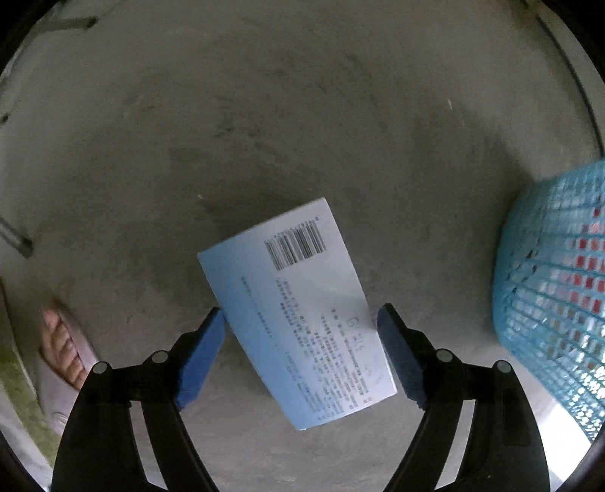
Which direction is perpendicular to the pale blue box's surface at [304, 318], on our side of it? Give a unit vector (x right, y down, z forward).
x=0.00, y=0.04, z=-1.00

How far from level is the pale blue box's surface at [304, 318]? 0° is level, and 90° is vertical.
3°

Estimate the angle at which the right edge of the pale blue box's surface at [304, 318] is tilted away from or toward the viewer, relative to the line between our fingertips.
1° toward

